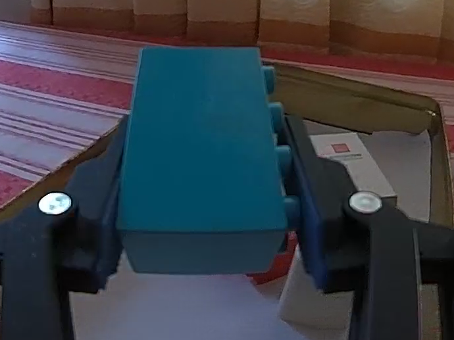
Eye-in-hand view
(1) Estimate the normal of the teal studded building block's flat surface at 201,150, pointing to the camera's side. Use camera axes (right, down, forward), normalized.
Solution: [0.06, -0.52, -0.85]
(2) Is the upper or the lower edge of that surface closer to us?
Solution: The lower edge
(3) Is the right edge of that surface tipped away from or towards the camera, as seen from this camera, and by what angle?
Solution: 1 deg away from the camera
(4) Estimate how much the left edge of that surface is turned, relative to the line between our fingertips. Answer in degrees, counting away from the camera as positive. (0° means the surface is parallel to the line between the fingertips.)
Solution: -1
